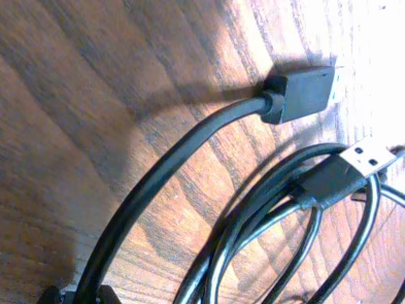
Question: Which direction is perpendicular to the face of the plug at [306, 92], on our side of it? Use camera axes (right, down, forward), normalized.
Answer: x=0.75, y=0.37, z=-0.55

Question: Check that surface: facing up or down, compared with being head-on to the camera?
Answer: Down.

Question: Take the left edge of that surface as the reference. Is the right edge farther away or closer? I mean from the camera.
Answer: Farther away.

